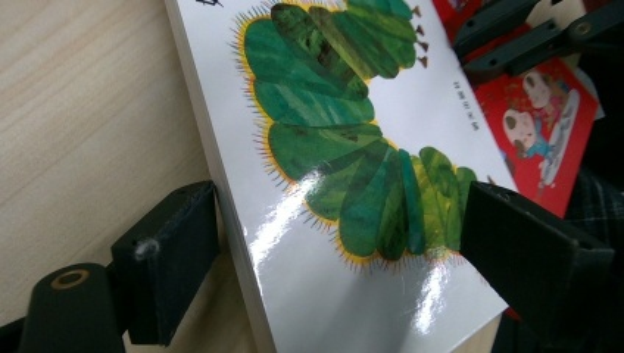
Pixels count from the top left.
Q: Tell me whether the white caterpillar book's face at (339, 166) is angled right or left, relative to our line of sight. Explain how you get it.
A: Normal (right, down, forward): (0.40, -0.26, -0.88)
Result: Right.
